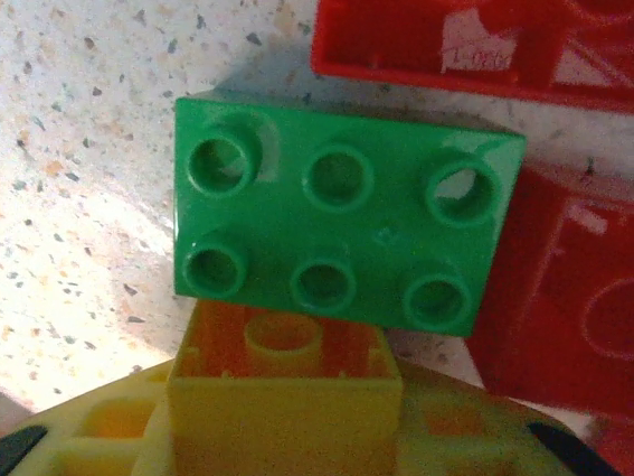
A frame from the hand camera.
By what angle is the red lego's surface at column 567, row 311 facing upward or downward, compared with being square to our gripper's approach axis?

Upward by 7 deg

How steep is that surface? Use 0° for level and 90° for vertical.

2 deg

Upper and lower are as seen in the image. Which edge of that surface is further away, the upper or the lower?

The lower edge

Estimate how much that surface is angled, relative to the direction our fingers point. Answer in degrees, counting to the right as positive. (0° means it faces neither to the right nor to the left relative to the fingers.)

-5

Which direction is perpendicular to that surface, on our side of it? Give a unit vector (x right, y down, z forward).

[-0.01, 0.37, -0.93]

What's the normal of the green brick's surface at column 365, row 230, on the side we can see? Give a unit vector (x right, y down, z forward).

[-0.05, 0.36, -0.93]

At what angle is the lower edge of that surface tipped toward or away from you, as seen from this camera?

Away from me by 20 deg

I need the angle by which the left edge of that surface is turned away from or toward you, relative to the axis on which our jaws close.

Away from me by 7 deg

